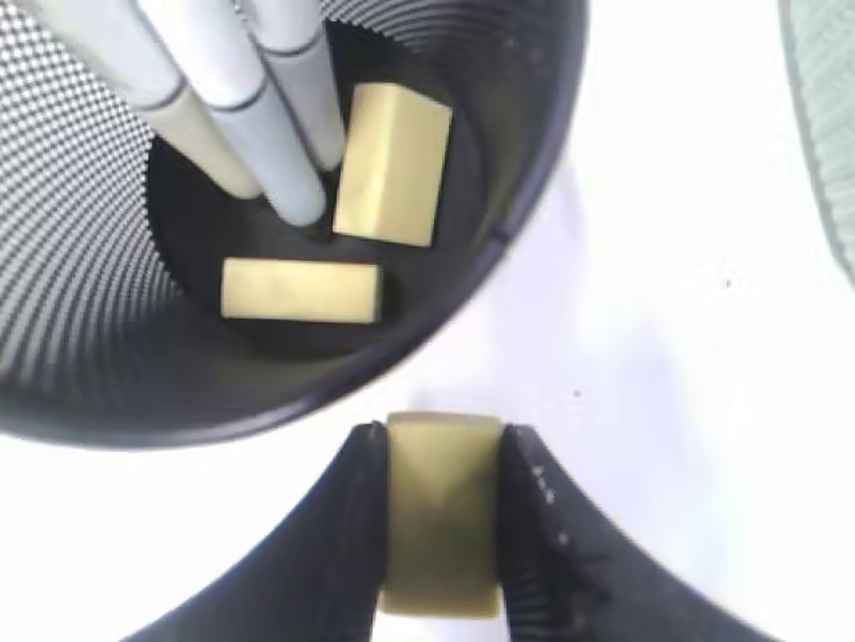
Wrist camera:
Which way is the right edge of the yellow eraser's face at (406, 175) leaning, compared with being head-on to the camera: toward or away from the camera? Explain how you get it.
Normal (right, down, forward): (0.72, 0.18, -0.67)
Result: Away from the camera.
